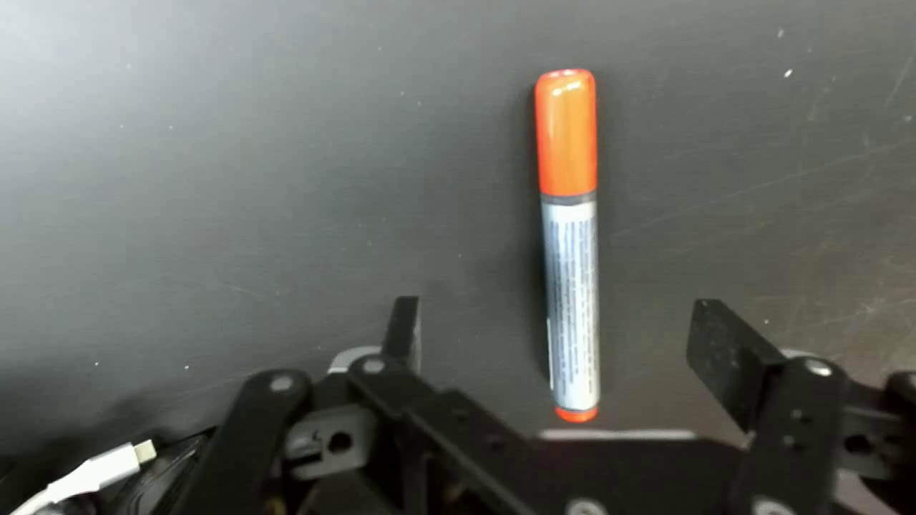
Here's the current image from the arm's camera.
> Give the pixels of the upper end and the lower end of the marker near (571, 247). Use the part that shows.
(565, 69) and (576, 422)
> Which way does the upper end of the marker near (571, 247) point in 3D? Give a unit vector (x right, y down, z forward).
x=-0.12, y=-0.89, z=-0.43
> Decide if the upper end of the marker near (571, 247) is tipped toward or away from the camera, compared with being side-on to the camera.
toward the camera
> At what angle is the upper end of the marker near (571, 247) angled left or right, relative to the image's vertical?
2° left
